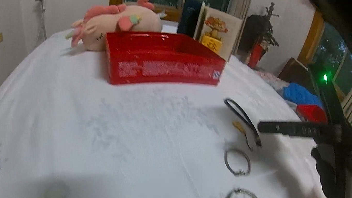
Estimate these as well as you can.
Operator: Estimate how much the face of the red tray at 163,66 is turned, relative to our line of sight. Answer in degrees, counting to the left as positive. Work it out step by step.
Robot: Normal (right, down, forward): x=0.35, y=0.56, z=-0.75
Result: -20
